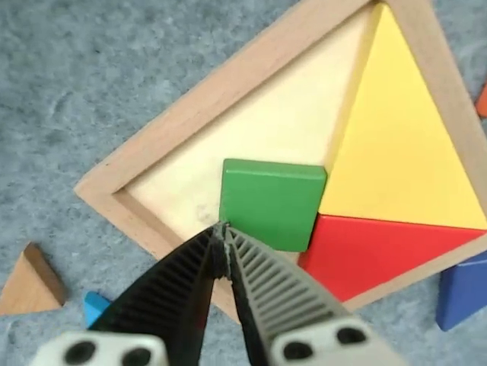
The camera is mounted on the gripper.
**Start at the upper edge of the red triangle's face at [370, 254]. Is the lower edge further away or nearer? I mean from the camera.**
further away

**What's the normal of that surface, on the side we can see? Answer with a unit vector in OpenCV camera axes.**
[0.03, 0.56, -0.83]

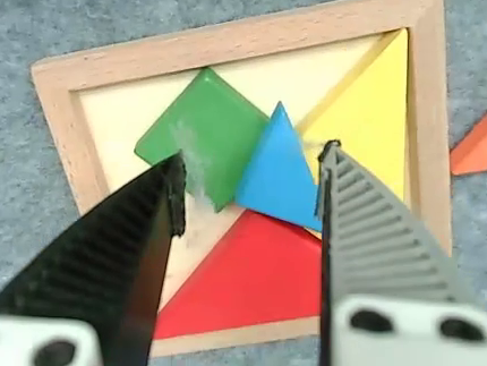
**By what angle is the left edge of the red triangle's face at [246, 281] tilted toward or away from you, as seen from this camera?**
1 degree toward

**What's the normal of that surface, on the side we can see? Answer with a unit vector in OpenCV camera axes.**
[0.02, 0.54, -0.84]

